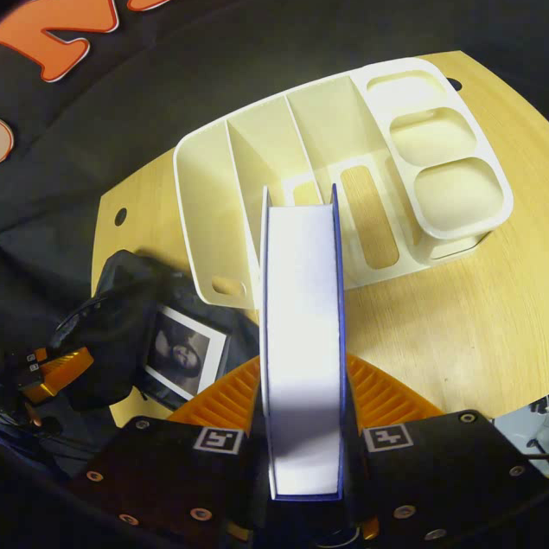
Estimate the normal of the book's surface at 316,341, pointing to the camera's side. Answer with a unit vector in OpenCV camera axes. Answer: (-0.07, -0.10, -0.99)
